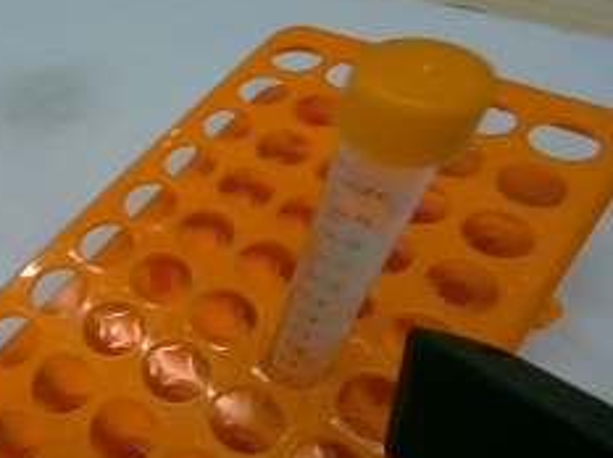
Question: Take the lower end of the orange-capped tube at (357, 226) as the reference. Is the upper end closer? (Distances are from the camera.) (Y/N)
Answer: Y

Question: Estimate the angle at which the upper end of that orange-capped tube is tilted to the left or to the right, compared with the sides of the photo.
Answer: right by 24°

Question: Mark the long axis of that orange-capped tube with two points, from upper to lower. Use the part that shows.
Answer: (439, 41) and (286, 384)

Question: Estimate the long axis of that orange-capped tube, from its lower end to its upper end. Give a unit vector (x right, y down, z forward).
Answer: (0.20, -0.68, -0.71)

